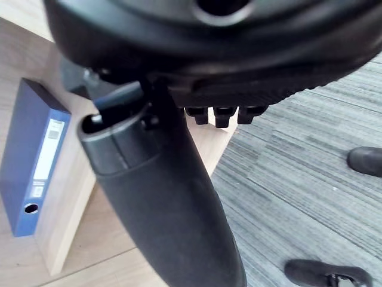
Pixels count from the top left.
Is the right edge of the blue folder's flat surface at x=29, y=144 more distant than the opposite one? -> No.
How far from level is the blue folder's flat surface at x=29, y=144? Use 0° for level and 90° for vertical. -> 2°.
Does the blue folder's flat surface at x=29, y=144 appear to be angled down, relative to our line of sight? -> No.
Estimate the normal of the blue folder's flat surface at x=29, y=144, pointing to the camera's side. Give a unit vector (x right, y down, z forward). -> [-0.52, -0.11, -0.85]
